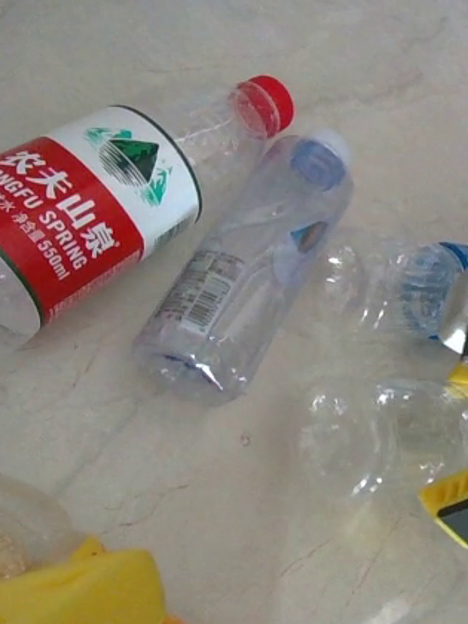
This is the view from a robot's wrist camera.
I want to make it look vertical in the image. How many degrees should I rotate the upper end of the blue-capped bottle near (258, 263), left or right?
Turn it left by 31 degrees.
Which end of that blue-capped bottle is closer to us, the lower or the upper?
The lower end.
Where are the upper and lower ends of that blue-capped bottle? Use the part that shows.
(335, 134) and (181, 395)
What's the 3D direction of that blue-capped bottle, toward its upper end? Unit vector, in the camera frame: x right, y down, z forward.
[0.41, -0.72, 0.56]
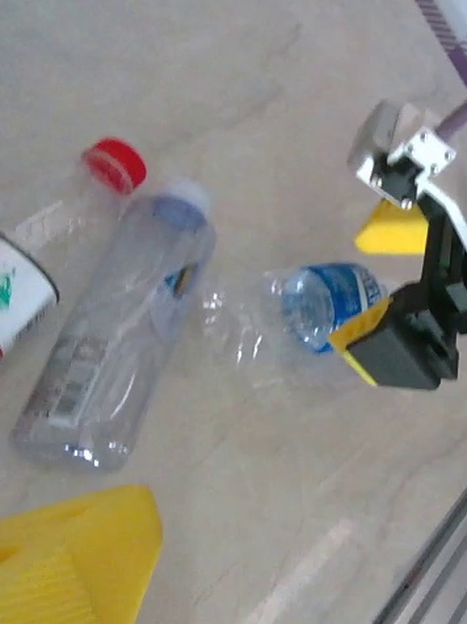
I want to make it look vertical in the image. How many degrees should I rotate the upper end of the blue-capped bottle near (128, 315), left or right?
Turn it left by 25 degrees.
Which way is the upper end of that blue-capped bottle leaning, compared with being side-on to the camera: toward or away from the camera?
Away from the camera.
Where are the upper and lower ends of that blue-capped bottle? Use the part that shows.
(190, 181) and (61, 463)
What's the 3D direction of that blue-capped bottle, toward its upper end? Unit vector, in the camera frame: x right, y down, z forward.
[0.23, -0.79, 0.57]
